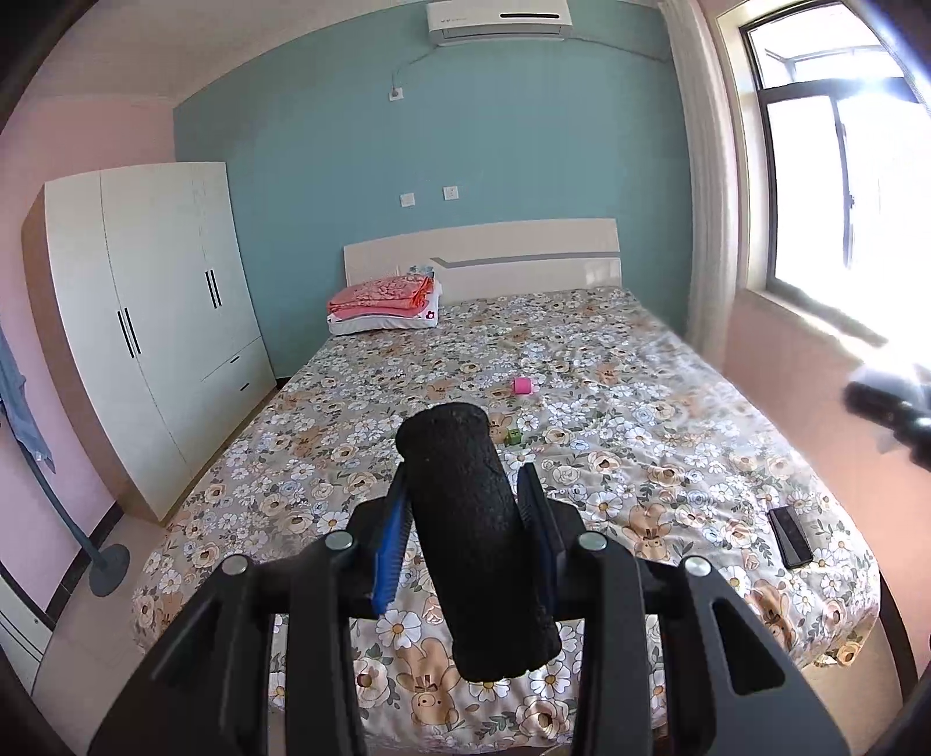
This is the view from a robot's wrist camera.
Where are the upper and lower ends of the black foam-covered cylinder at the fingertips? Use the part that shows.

(435, 405) and (518, 676)

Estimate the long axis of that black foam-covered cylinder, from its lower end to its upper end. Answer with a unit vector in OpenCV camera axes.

[-0.27, -0.86, 0.44]

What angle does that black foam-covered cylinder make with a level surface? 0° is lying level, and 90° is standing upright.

38 degrees

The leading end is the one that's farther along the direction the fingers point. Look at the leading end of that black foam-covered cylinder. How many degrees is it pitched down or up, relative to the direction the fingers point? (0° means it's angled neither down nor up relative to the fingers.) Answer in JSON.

{"direction": "up", "degrees": 49}

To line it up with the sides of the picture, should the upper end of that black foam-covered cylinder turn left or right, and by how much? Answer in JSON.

{"turn": "right", "degrees": 17}

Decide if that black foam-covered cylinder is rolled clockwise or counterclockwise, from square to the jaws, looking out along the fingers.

counterclockwise

